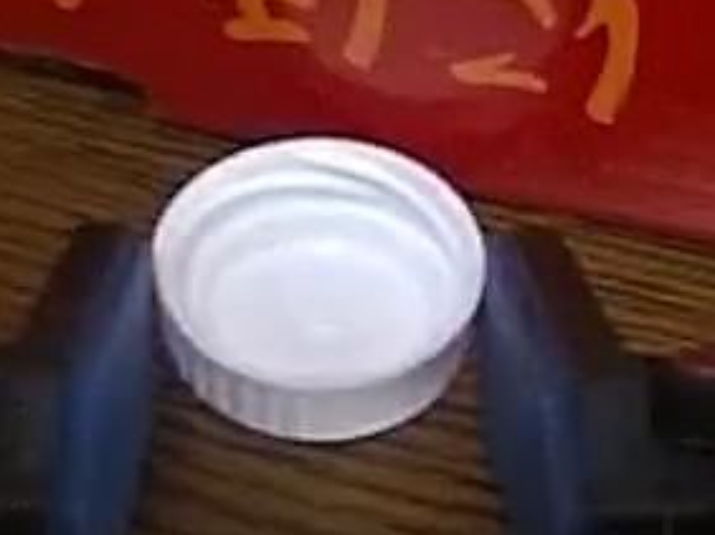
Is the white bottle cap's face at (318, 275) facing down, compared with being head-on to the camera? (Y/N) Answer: N
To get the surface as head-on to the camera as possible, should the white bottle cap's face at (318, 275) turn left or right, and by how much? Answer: Turn it 2° left
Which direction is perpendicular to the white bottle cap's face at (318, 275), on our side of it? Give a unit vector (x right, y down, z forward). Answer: x=0.05, y=-0.66, z=-0.75
